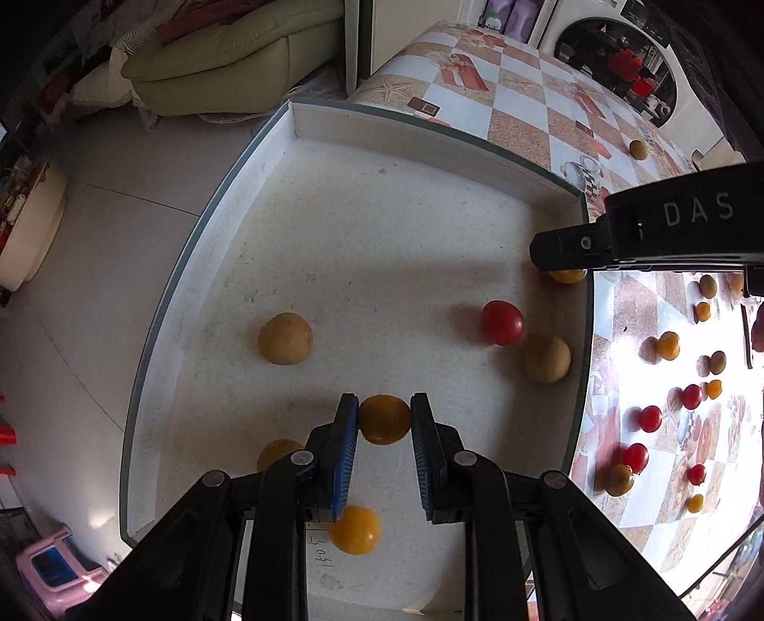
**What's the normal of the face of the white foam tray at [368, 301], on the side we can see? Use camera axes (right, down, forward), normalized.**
[0.07, -0.28, -0.96]

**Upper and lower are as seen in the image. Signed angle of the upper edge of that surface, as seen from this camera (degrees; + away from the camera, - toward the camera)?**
18

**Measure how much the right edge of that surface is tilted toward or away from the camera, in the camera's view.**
2 degrees away from the camera

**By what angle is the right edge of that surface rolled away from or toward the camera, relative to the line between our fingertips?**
4 degrees away from the camera

